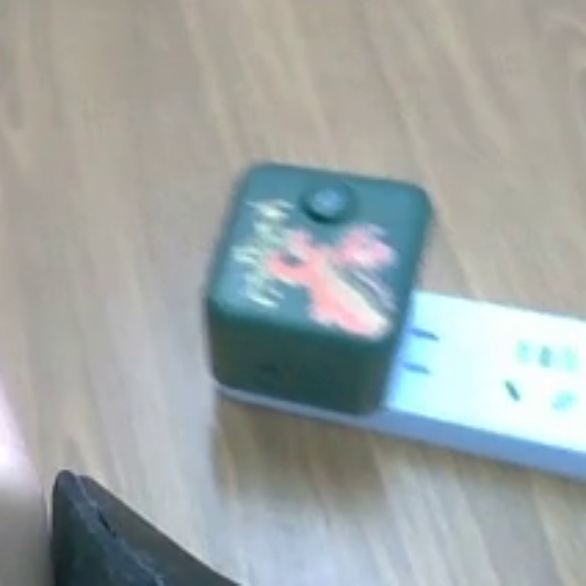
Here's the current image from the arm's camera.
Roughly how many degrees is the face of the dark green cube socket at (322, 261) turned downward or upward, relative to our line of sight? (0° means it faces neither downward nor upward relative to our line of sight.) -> 28° up.
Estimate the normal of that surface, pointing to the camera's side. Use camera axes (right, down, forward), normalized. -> x=0.01, y=-0.45, z=-0.89
